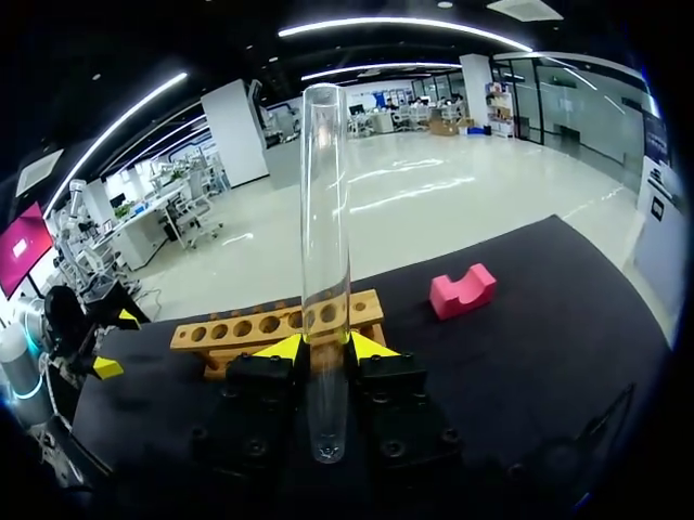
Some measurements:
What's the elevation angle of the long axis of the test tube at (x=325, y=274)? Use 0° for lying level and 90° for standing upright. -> 55°
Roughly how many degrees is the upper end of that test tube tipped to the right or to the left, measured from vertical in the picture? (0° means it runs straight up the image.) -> 0°
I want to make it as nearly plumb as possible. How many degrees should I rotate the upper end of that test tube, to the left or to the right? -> Turn it left by 22°
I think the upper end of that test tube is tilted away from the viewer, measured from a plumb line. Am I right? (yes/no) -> Yes
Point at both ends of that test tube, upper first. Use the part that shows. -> (x=326, y=83) and (x=328, y=463)
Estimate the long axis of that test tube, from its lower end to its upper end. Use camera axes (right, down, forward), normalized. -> x=0.00, y=-1.00, z=-0.07
